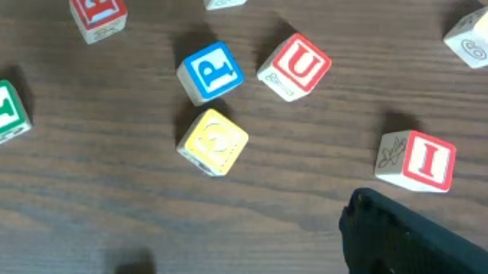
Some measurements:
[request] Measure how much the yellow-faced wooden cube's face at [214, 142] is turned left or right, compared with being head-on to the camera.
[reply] 13° right
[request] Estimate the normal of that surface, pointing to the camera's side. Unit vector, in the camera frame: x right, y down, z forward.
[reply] (0.28, -0.07, -0.96)
